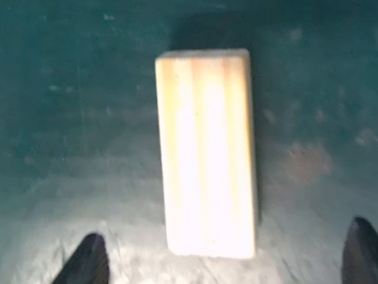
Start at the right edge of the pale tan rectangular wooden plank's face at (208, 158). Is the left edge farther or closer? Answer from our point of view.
farther
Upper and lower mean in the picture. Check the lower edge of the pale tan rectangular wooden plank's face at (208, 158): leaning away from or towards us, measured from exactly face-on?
away from us
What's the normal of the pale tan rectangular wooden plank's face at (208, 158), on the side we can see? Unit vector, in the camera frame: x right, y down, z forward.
[-0.24, 0.34, -0.91]
